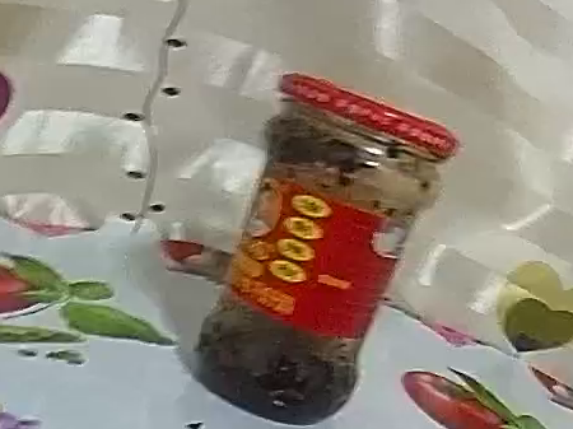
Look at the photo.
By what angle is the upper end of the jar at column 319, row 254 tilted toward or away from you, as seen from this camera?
15 degrees toward

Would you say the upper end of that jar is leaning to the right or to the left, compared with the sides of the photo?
right

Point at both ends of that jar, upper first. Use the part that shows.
column 380, row 99 and column 256, row 413

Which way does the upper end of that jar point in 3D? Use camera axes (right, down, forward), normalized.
(0.33, -0.92, -0.22)

